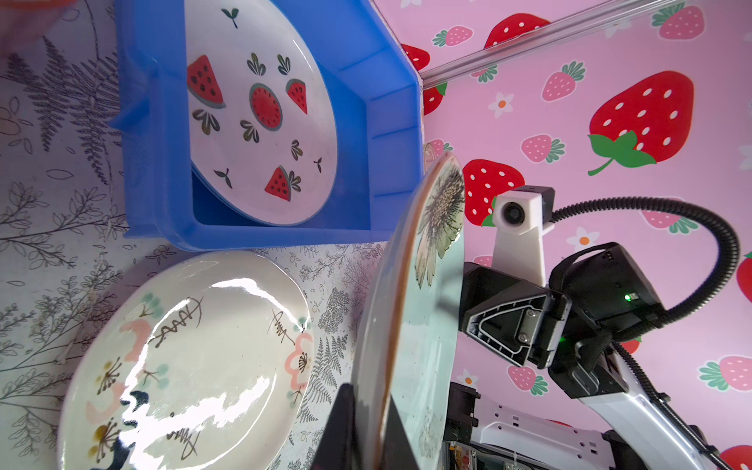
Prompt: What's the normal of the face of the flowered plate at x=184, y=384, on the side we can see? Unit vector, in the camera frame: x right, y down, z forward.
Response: [0.93, -0.05, -0.37]

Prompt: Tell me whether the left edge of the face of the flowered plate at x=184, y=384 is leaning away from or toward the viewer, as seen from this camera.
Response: toward the viewer

